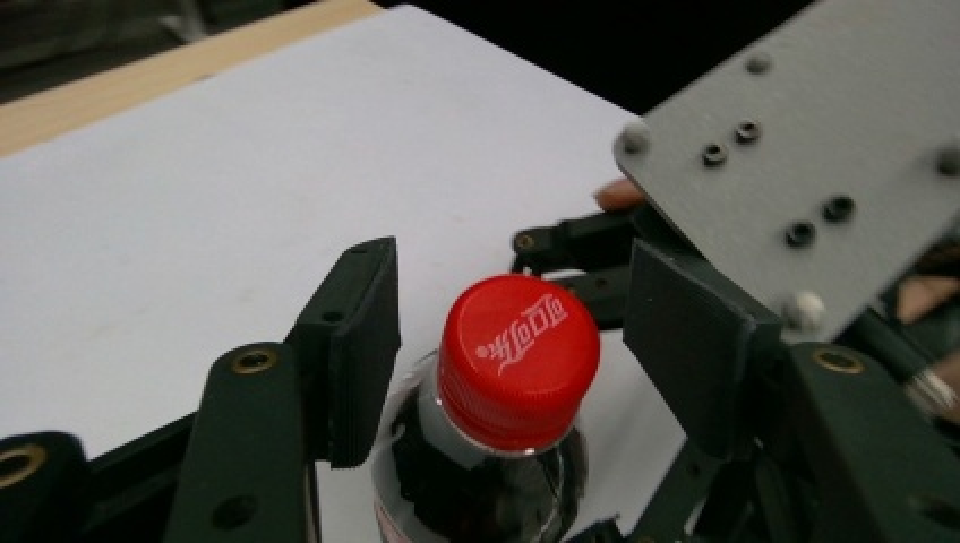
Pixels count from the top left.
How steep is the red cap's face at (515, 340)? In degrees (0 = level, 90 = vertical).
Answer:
3°
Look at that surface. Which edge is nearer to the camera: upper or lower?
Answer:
lower
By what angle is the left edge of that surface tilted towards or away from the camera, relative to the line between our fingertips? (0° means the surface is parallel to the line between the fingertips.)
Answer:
6° towards
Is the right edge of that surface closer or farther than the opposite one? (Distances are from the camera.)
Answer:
farther
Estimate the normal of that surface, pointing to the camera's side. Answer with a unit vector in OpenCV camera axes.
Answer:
(0.10, -0.59, -0.80)
